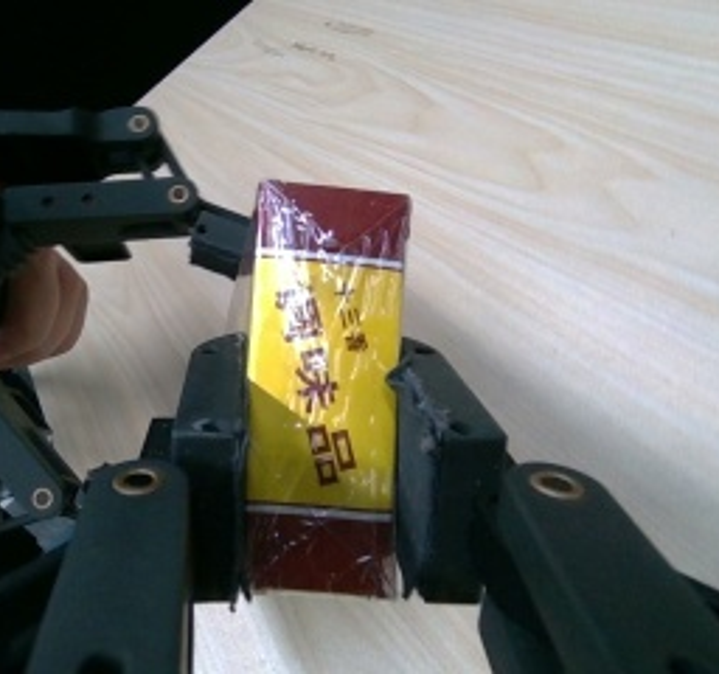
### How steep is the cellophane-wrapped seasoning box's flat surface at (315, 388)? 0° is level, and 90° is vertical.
40 deg

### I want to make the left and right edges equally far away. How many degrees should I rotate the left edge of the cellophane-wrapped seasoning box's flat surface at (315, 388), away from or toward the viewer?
turn it away from the viewer by 5 deg

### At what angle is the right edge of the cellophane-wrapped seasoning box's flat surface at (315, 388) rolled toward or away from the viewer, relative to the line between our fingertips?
toward the viewer by 2 deg

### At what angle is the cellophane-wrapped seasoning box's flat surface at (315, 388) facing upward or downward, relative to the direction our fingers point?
upward by 26 deg

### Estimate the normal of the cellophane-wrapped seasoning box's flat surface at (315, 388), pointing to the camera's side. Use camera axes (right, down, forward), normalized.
x=0.15, y=-0.14, z=-0.98

